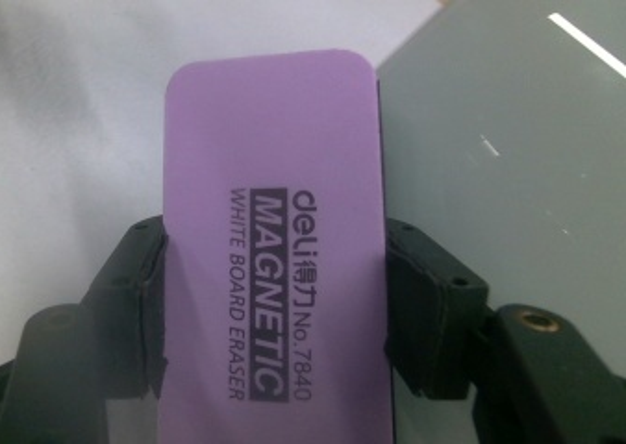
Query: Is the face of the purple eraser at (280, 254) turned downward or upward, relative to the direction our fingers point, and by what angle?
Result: 28° up.
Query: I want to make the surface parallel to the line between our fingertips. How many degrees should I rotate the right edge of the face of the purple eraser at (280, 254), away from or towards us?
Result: Turn it 11° away from us.
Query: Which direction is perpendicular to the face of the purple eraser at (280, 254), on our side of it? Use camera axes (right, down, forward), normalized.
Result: x=0.01, y=-0.18, z=-0.98
